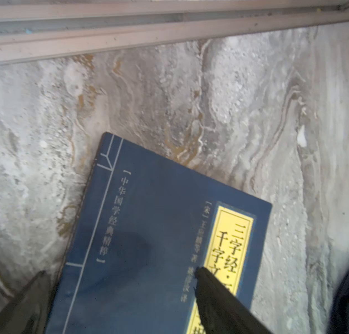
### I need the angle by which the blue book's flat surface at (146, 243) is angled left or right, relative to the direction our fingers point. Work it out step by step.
Normal (right, down, forward): x=0.56, y=-0.05, z=-0.83
Fingers: x=-0.25, y=-0.43, z=0.87
Result: 20 deg right.

